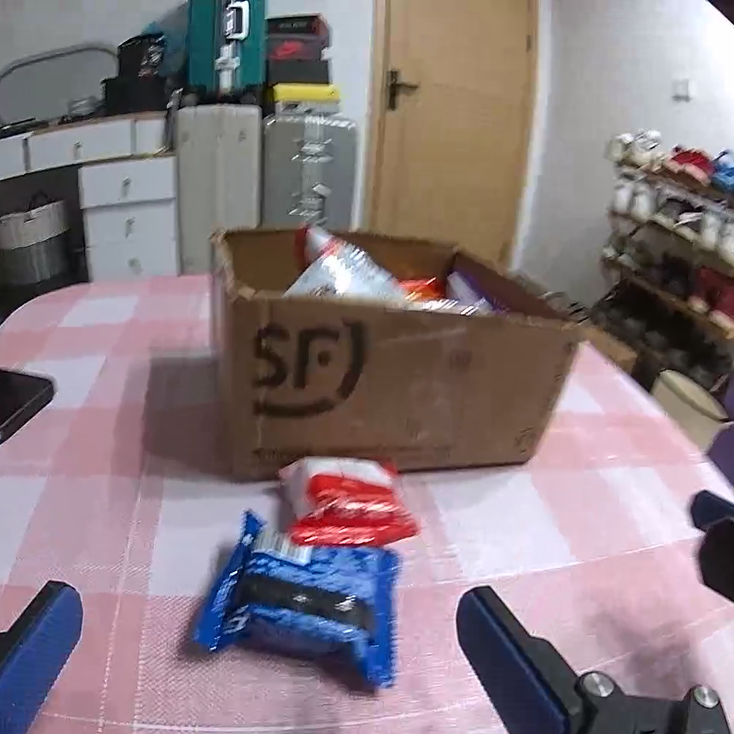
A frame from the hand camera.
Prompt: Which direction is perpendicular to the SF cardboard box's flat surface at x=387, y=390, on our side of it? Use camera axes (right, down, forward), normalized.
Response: (0.28, 0.48, -0.83)

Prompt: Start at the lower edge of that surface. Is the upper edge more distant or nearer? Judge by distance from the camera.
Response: Nearer

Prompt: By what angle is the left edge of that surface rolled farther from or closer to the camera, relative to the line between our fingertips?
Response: Closer to the camera by 6°

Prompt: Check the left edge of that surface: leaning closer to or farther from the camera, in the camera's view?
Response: Closer to the camera

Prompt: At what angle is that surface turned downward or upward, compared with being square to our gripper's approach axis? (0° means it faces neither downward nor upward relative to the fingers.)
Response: Downward by 25°

